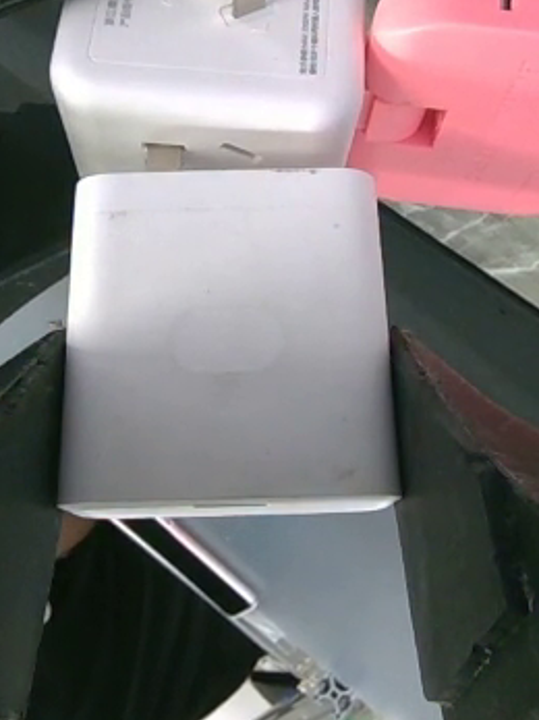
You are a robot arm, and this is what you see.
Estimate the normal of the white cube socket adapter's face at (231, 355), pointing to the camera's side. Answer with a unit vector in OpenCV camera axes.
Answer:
x=0.03, y=-0.22, z=-0.97
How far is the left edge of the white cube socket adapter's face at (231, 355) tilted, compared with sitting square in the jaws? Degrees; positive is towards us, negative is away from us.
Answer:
2
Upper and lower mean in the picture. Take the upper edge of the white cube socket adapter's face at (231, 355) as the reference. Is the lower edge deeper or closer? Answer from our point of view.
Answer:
closer
